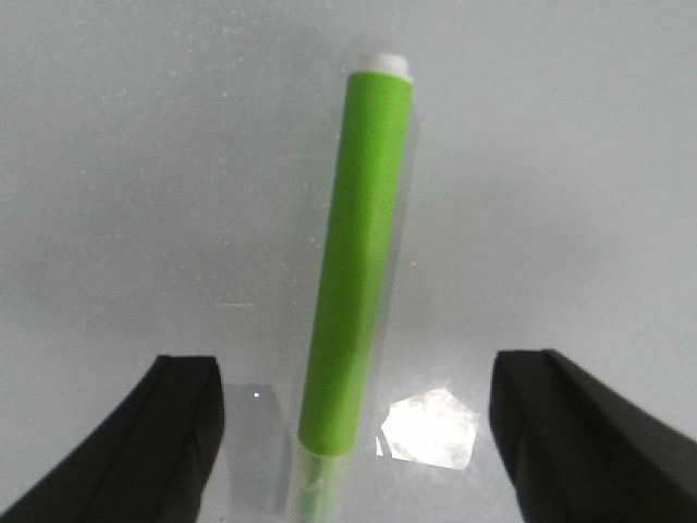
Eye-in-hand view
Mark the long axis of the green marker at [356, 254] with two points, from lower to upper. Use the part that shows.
[326, 455] and [386, 53]

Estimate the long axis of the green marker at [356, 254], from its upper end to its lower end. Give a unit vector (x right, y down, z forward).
x=-0.15, y=0.98, z=0.12

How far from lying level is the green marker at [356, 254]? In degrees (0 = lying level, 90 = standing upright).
1°

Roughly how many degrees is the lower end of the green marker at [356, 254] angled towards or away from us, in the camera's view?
away from us by 7°

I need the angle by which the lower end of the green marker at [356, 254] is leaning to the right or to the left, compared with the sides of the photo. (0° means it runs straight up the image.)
to the left by 9°

